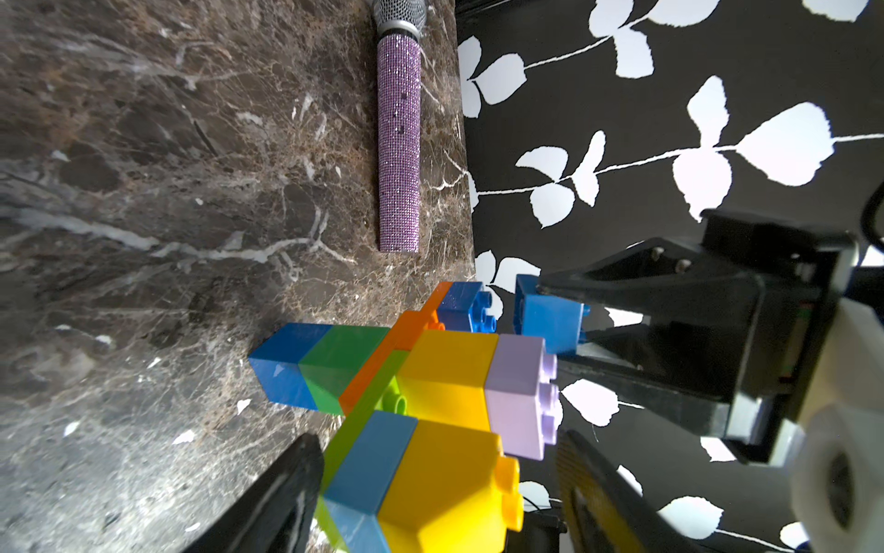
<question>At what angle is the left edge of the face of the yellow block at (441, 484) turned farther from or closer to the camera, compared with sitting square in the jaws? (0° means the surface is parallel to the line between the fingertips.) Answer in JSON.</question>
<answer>{"direction": "farther", "degrees": 9}</answer>
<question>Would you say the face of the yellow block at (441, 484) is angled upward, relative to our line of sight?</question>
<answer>yep</answer>
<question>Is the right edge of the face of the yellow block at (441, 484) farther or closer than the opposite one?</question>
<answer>closer</answer>
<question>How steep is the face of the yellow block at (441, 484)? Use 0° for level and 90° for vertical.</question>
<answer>85°</answer>
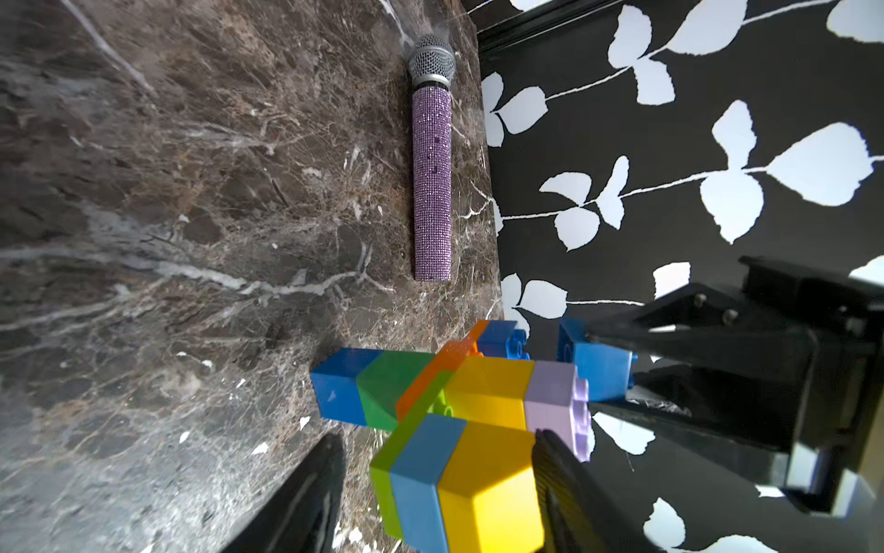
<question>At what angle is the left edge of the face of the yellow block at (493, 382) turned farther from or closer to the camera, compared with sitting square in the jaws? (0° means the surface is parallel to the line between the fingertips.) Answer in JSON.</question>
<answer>{"direction": "farther", "degrees": 11}</answer>
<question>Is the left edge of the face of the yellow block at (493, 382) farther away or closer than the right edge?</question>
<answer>farther away</answer>
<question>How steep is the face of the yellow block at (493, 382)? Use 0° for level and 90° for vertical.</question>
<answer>89°</answer>
